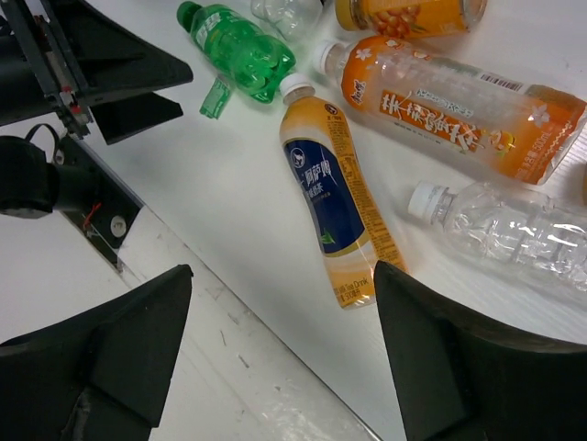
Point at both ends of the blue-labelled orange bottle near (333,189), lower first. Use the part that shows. (376,302) and (289,74)
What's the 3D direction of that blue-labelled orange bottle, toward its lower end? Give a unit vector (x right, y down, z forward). x=0.32, y=0.93, z=-0.20
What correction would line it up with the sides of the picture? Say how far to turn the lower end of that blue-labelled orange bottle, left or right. turn it left by 21°
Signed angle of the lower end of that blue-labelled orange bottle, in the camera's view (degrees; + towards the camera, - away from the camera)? 15
